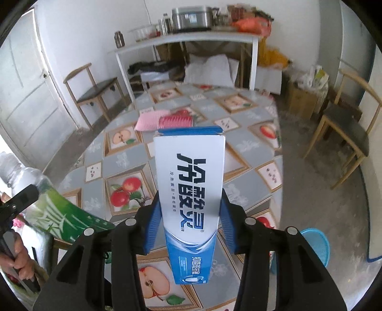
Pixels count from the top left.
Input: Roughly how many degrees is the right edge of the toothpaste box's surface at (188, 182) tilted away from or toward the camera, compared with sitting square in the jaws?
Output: toward by 2°
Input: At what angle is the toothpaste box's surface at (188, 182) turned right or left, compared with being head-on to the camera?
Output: left by 2°
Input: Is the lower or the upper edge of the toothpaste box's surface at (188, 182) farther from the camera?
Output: lower
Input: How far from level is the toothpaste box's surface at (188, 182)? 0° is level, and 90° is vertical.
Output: 57°
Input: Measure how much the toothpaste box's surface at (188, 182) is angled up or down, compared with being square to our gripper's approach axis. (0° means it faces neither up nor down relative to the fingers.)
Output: down by 1°
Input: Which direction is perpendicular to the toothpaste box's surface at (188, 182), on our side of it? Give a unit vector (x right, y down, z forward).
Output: x=-0.01, y=0.25, z=-0.97
